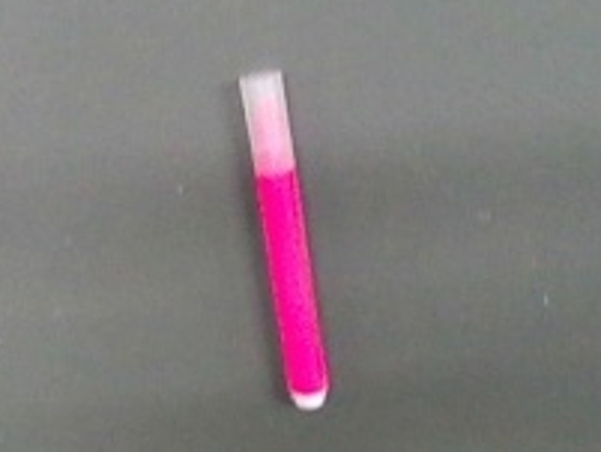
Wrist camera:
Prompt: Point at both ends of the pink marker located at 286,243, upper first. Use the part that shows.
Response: 259,72 and 313,409

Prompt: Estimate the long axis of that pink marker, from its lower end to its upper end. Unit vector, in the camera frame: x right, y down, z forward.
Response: (-0.16, -0.96, -0.24)

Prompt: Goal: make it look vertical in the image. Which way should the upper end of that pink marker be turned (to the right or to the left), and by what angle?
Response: turn it 9 degrees right

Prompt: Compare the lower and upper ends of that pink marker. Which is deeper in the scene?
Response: lower

